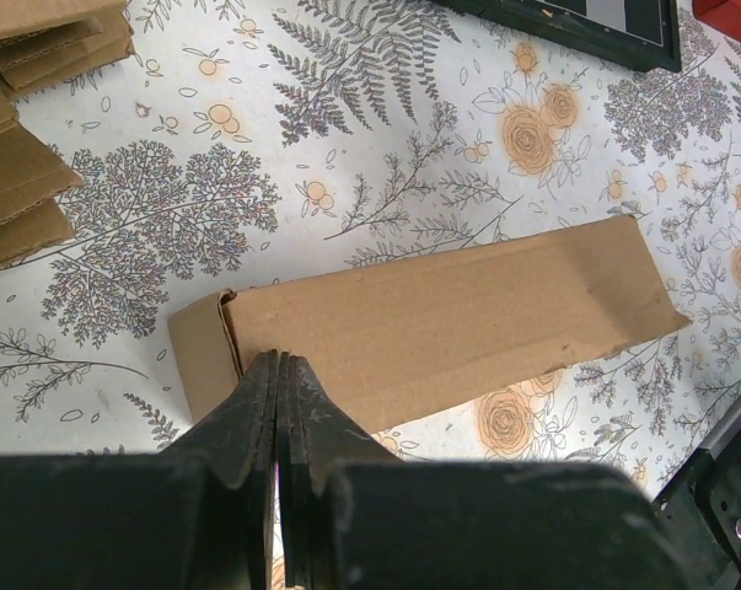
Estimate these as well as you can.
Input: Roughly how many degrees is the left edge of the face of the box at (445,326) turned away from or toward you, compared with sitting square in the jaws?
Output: 18 degrees toward me.
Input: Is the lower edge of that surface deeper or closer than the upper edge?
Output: Closer.
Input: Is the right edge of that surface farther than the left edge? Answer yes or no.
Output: Yes.
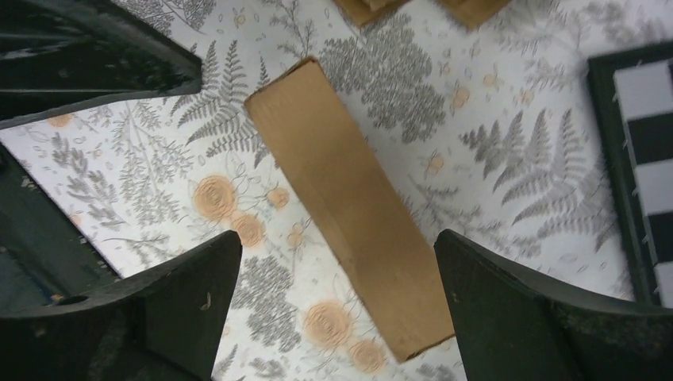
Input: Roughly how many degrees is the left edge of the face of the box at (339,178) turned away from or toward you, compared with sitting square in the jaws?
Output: 5 degrees away from me.
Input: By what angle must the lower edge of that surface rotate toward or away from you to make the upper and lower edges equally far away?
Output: Turn it 5 degrees away from me.
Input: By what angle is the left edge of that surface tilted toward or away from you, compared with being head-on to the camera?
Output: 5 degrees away from me.
